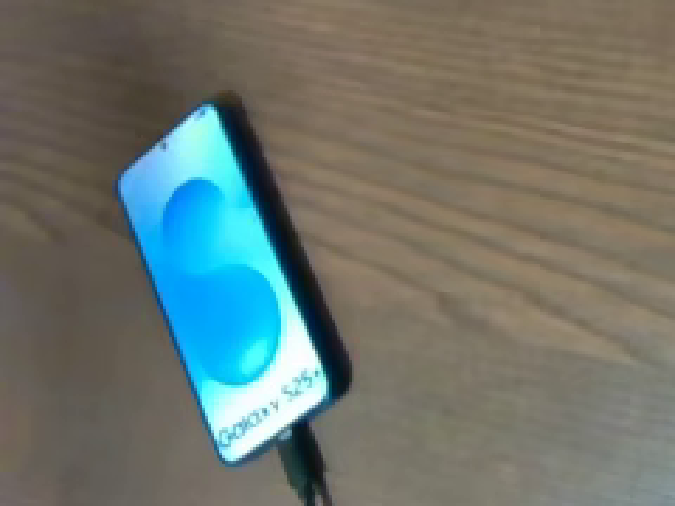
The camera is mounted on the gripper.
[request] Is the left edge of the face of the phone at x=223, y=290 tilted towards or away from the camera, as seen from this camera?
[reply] Away
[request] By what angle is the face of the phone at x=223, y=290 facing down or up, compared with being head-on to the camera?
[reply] 1° up
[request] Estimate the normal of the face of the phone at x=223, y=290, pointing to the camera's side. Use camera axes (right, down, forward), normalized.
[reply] [-0.74, -0.04, -0.67]
